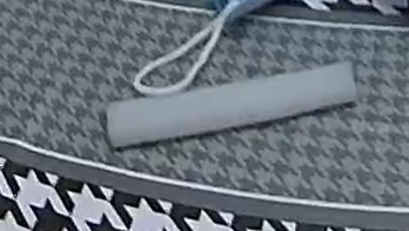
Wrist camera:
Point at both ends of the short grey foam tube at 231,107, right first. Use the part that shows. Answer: 355,80 and 106,125
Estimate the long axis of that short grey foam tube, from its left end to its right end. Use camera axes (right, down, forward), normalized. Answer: [0.98, -0.18, 0.04]
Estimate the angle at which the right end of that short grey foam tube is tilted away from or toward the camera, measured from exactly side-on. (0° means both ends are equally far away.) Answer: Away from the camera by 5 degrees.
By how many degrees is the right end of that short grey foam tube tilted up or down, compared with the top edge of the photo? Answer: Up by 10 degrees.
